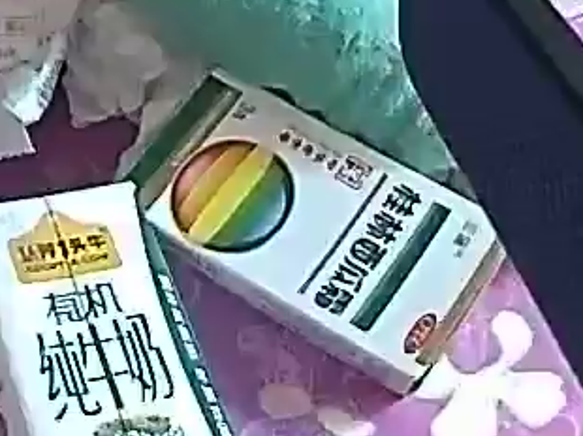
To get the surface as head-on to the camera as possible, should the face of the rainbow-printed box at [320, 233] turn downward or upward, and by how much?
turn it 18 degrees downward

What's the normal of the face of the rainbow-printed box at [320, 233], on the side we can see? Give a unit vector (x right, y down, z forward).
(0.03, -0.32, -0.95)

